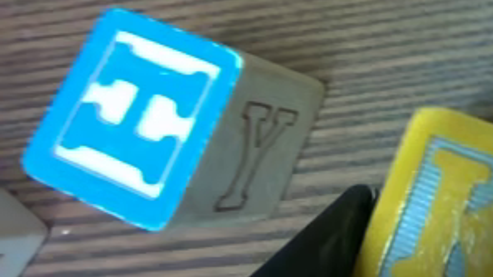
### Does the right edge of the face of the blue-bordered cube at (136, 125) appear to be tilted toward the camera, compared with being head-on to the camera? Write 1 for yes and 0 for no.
1

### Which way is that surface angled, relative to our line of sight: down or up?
up

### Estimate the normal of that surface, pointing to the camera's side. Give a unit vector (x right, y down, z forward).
(-0.54, -0.10, -0.83)

